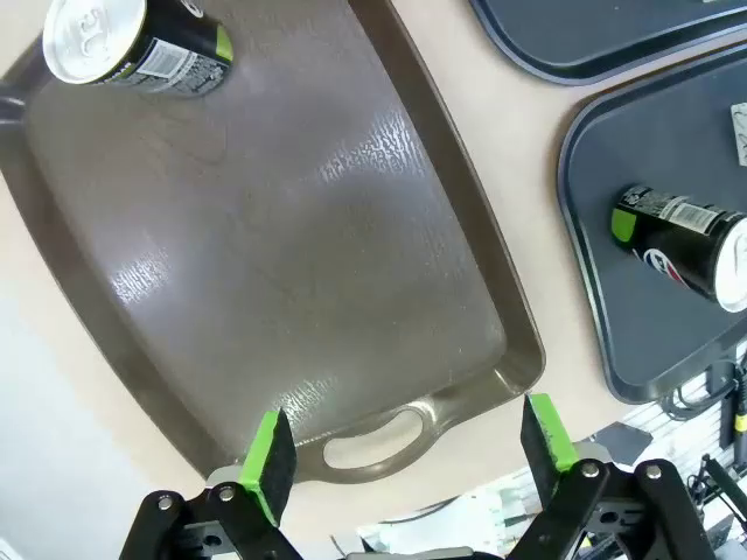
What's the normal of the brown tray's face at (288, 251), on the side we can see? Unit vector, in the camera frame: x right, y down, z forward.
(0.02, 0.34, -0.94)

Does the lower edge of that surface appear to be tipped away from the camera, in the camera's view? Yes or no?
Yes.

